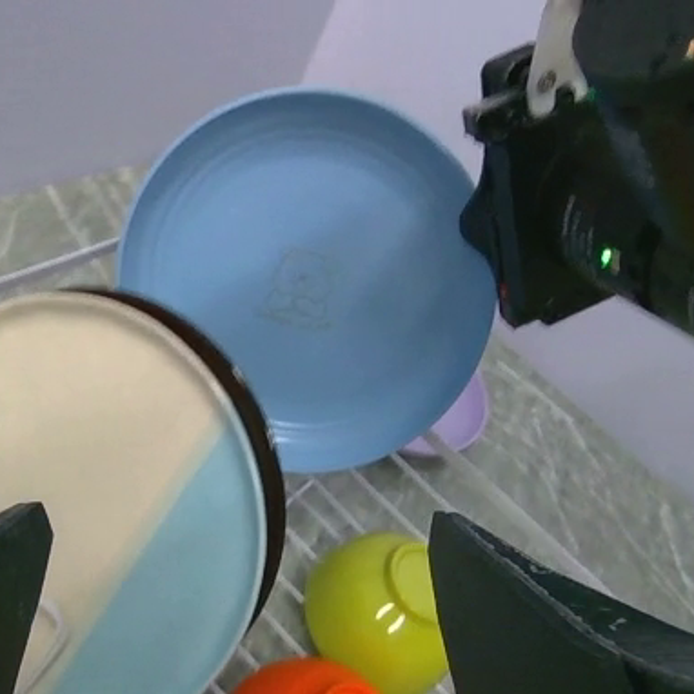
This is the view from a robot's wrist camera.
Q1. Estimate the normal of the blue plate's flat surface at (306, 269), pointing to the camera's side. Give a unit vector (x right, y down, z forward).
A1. (0.04, 0.17, -0.98)

